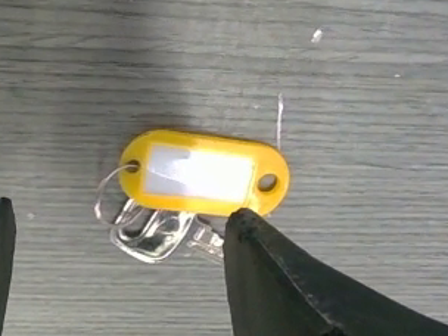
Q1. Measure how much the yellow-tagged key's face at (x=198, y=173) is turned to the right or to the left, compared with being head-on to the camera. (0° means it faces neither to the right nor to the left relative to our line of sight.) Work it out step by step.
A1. Normal (right, down, forward): (0.22, 0.35, -0.91)
Result: 12° to the right

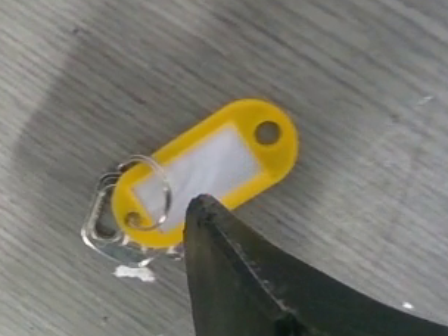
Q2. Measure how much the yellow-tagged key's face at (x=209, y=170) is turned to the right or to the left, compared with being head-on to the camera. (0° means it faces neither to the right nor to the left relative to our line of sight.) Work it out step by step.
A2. Normal (right, down, forward): (0.03, 0.21, -0.98)
Result: 0°

